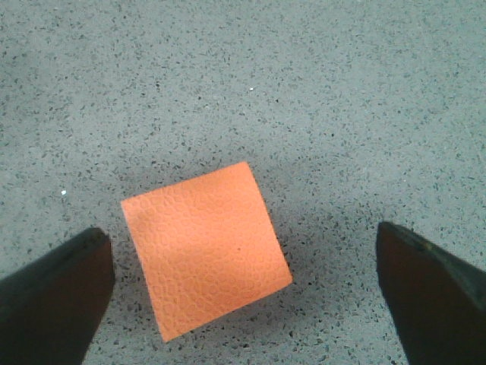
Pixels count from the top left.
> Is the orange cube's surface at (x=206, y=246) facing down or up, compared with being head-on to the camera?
up
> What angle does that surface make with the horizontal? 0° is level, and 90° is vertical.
2°
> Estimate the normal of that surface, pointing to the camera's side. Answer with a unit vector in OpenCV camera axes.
[0.13, -0.31, -0.94]
